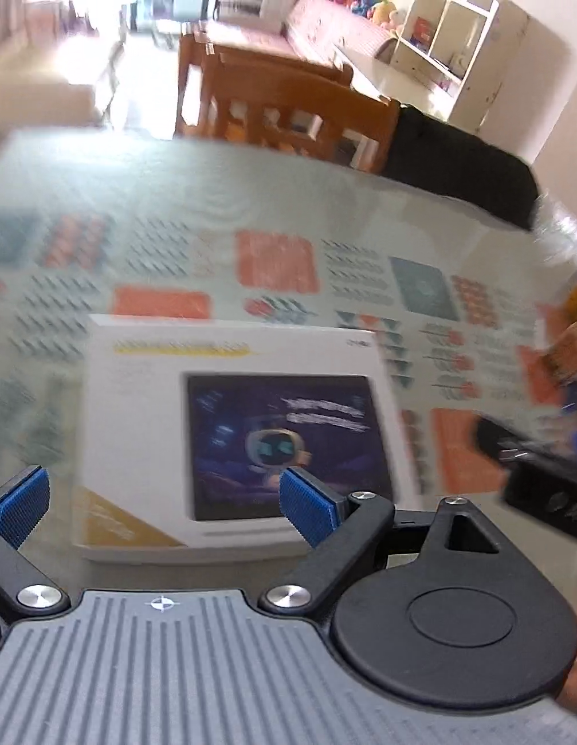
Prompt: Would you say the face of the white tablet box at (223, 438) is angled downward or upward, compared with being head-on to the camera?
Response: up

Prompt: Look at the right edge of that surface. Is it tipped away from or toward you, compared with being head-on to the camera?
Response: away

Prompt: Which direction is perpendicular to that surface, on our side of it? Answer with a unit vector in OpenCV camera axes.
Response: x=0.32, y=-0.52, z=-0.79

